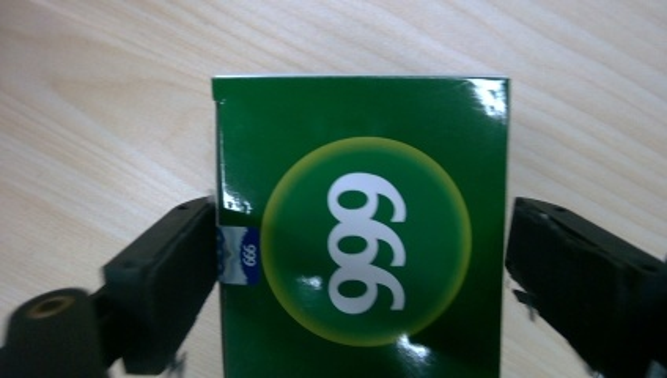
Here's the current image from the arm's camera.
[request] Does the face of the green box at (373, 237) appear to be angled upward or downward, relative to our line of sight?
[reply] Downward.
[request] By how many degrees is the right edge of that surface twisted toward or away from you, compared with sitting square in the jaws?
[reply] Toward me by 1 degree.
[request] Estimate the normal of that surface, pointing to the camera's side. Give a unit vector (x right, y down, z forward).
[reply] (-0.02, 0.08, -1.00)
